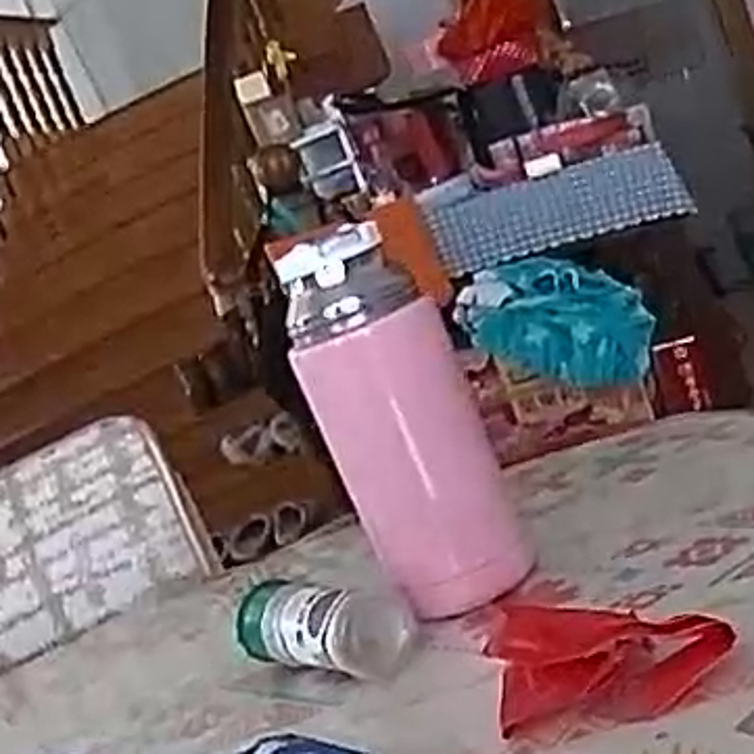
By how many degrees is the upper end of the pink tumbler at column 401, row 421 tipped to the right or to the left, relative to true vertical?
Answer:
1° to the right
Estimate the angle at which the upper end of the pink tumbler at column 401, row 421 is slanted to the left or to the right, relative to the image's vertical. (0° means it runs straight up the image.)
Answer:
22° to the left
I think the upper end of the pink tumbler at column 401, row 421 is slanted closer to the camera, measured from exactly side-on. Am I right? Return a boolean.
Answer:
true
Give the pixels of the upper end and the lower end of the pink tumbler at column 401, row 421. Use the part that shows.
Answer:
column 327, row 237 and column 476, row 607
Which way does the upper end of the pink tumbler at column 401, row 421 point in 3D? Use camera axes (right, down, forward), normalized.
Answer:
(-0.37, -0.92, -0.11)
